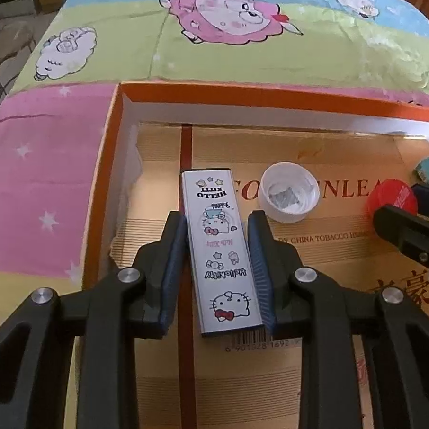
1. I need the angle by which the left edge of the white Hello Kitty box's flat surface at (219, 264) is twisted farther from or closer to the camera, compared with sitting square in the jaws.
2 deg closer to the camera
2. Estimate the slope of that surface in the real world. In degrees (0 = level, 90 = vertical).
3 deg
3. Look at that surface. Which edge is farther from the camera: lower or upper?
The upper edge
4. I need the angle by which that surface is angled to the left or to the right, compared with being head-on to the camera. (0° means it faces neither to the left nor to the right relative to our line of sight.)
3 deg to the right
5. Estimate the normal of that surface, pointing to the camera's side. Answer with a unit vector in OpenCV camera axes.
[0.04, -0.41, -0.91]
